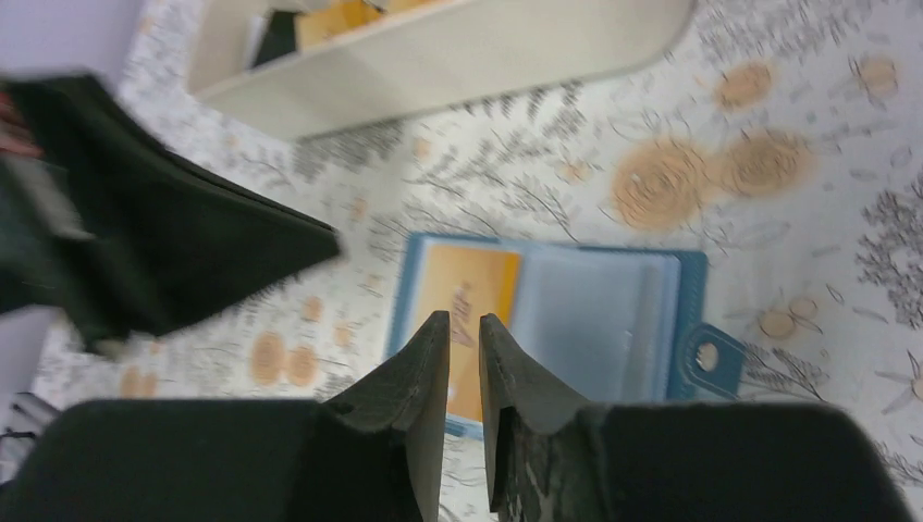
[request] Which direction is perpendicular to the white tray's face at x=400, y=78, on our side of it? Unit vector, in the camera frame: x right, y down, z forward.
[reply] (-0.11, 0.98, -0.15)
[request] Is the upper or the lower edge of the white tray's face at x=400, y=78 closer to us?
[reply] Upper.
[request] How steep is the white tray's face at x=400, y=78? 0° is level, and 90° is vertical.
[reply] 88 degrees.
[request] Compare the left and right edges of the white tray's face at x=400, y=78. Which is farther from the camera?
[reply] Left.
